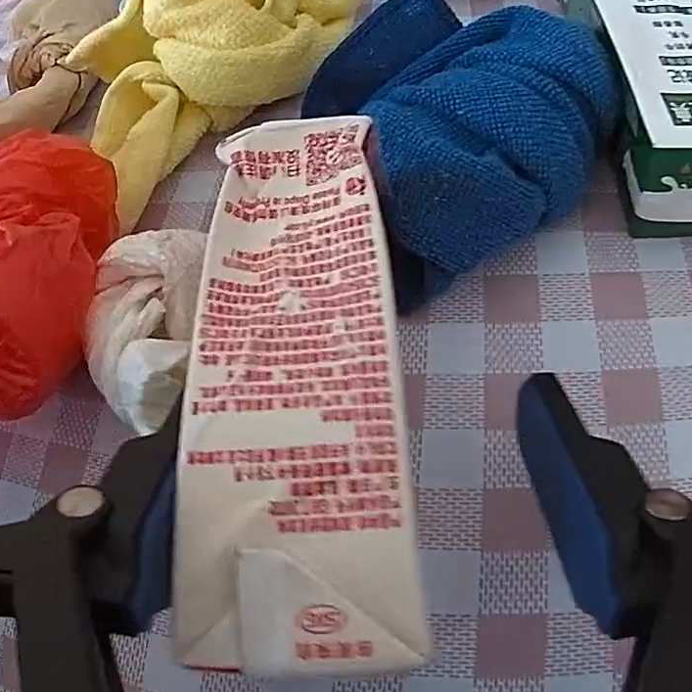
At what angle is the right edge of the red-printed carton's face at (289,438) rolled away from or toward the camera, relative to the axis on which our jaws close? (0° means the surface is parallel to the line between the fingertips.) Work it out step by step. Normal (right, down, forward): x=-0.13, y=-0.48, z=-0.87
Line between the fingertips: x=1.00, y=0.01, z=-0.04
Result: 6° toward the camera
